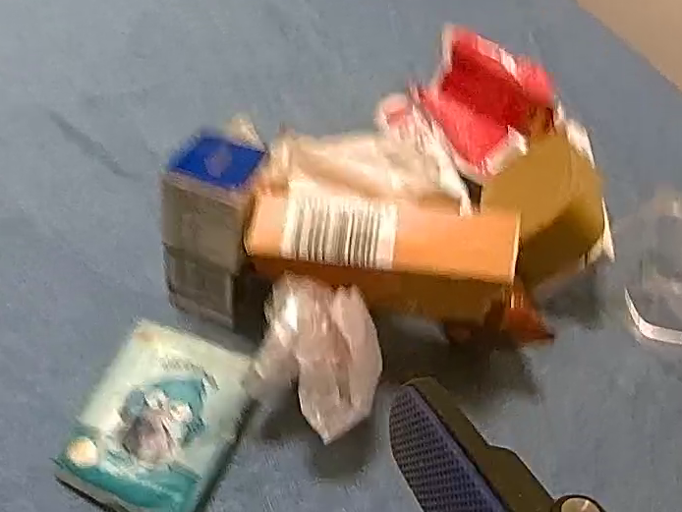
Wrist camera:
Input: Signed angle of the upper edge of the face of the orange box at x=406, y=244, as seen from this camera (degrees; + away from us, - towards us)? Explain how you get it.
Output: Normal (right, down, forward): x=-0.02, y=-0.32, z=-0.95
Result: 20
